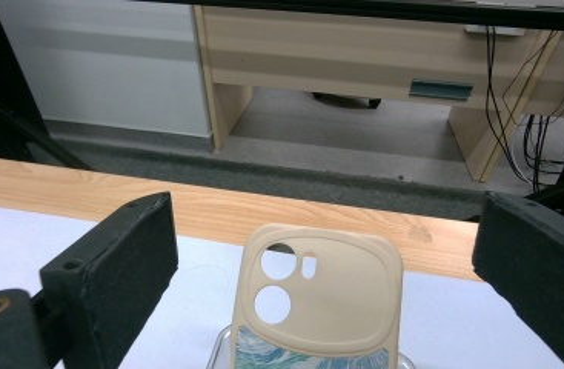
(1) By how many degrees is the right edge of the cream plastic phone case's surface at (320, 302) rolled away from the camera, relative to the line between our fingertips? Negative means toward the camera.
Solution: -6
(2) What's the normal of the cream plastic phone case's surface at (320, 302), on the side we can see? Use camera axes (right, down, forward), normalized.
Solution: x=-0.13, y=-0.23, z=-0.96
